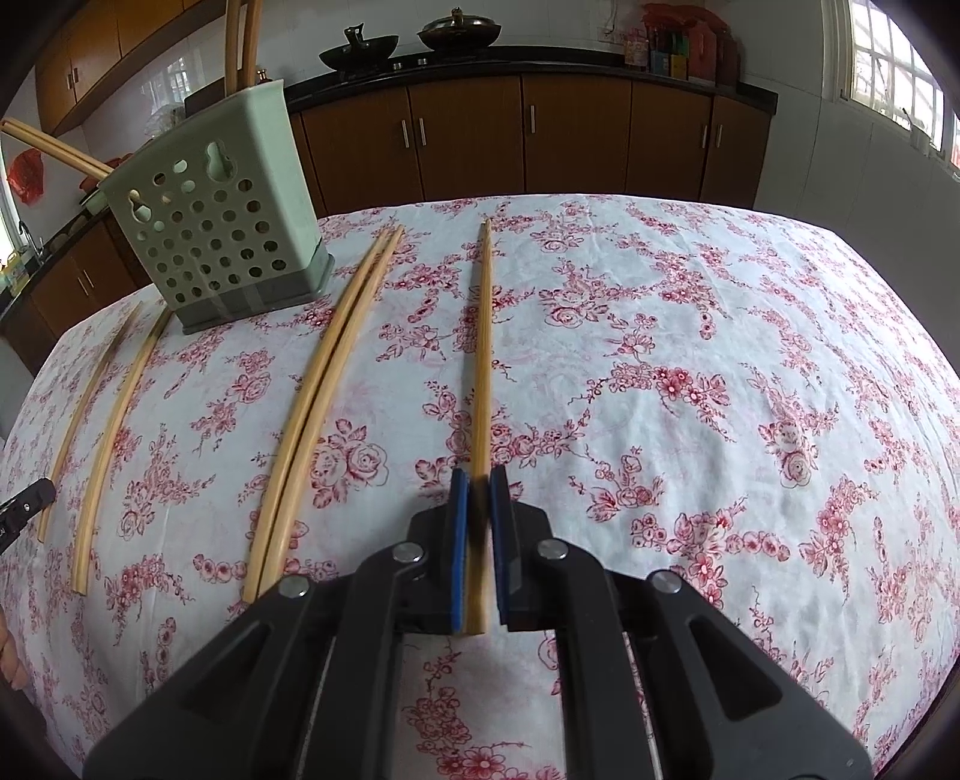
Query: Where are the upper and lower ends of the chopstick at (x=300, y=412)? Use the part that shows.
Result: (x=383, y=230) and (x=248, y=602)
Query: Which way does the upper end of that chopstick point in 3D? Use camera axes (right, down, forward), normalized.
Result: [0.04, -0.78, 0.63]
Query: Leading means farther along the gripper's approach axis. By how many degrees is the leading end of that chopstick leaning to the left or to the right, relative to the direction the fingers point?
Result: 3 degrees right
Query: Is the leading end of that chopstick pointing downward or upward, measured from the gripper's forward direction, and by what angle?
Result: 36 degrees up
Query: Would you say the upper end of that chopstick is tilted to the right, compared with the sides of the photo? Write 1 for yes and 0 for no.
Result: 1
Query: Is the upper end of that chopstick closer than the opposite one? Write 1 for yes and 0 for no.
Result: 0
